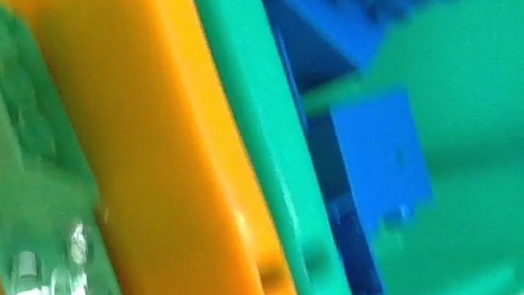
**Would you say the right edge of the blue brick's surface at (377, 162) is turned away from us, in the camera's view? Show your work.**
Normal (right, down, forward): (0.58, -0.19, -0.79)
Result: Yep.

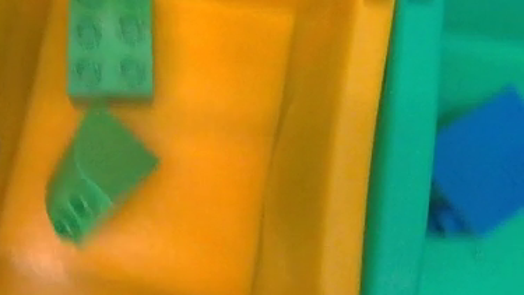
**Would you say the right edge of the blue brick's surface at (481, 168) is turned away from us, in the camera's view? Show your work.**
Normal (right, down, forward): (0.17, -0.14, -0.97)
Result: Yep.

